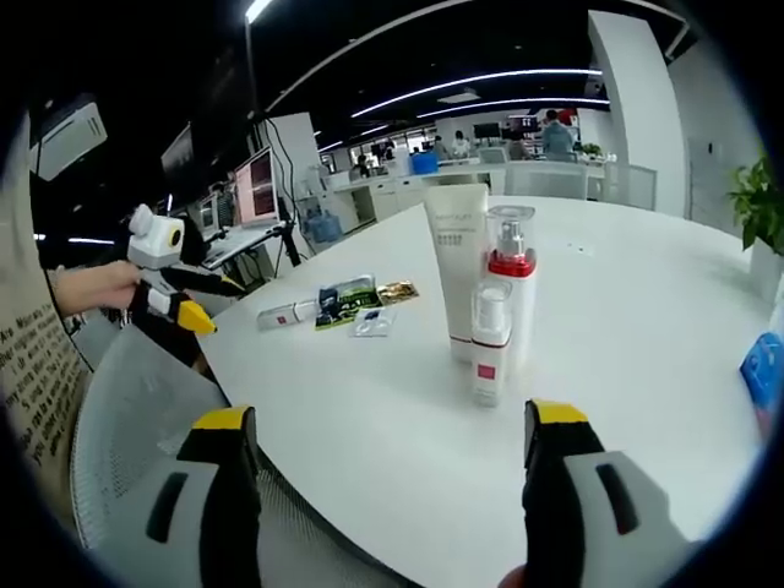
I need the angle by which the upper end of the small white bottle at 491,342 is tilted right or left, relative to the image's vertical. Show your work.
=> Ends: upper 492,278; lower 487,405
Result: 2 degrees right
